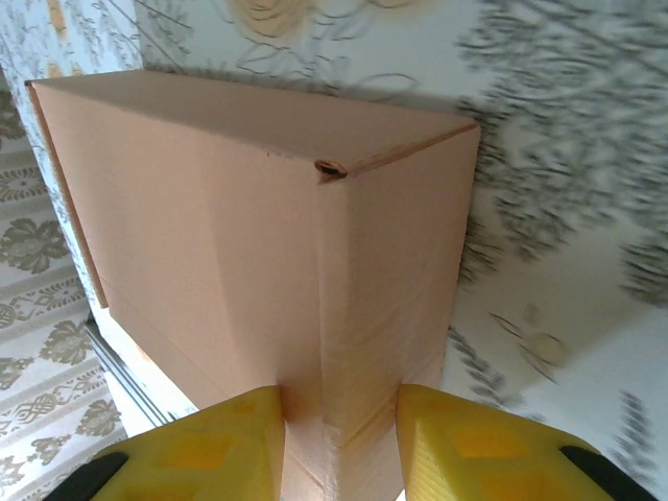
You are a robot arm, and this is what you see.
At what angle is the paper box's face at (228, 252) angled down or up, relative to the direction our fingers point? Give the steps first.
Normal (right, down, forward): [-0.69, 0.34, -0.64]
Fingers: [0.00, -0.42, 0.91]
Result: down by 2°
